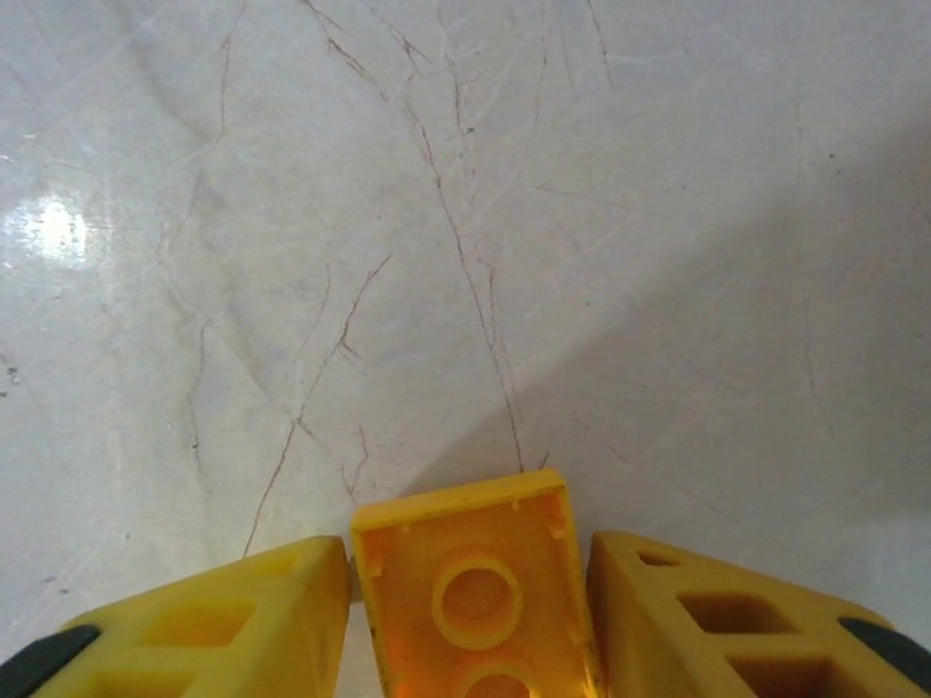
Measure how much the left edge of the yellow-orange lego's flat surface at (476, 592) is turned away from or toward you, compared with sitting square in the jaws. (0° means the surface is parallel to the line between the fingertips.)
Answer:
Toward by 4 degrees.
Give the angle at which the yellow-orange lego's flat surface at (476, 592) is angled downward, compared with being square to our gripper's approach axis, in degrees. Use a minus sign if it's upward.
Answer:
-25
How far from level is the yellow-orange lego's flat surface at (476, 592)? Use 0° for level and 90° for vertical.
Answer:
1 degree.
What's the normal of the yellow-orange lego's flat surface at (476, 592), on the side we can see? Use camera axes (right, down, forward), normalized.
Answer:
[0.07, 0.01, -1.00]
